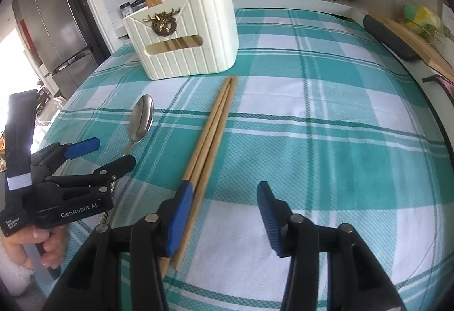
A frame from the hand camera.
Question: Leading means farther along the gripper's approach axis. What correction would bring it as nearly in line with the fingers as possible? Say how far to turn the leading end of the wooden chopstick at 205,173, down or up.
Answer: turn it 41 degrees down

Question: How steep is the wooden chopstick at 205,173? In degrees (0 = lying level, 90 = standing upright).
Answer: 0 degrees

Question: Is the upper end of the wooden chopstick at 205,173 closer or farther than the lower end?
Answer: farther

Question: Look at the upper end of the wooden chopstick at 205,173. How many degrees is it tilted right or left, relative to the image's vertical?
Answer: 17 degrees right

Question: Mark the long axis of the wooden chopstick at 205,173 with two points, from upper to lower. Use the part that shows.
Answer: 237,76 and 176,270

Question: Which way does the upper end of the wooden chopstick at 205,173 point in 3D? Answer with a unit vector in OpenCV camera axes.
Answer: x=0.23, y=-0.85, z=0.47

